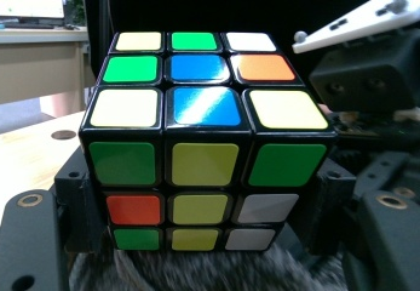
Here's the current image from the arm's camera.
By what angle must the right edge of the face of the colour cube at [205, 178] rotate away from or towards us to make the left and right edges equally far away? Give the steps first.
Normal (right, down, forward): (0.09, 0.66, -0.75)
Result: turn it 6 degrees towards us
